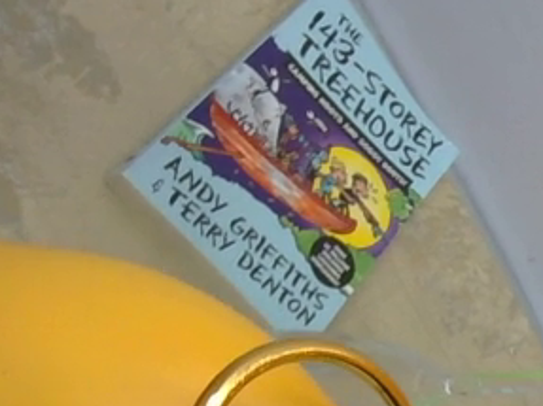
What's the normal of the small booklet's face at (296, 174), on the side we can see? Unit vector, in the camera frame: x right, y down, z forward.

[0.53, -0.21, -0.82]

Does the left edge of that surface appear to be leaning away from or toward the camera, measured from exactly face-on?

Toward

